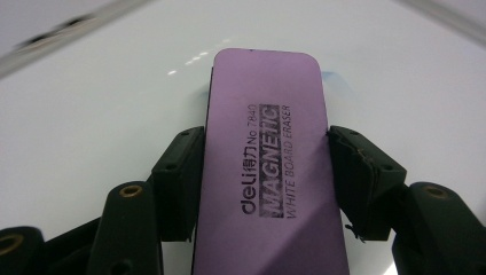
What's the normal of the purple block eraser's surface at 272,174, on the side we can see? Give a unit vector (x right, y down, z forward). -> (0.07, -0.44, -0.90)
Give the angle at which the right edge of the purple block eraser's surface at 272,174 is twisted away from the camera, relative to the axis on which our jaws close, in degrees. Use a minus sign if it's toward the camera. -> 4
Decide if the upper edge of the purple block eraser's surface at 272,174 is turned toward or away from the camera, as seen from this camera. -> Away.
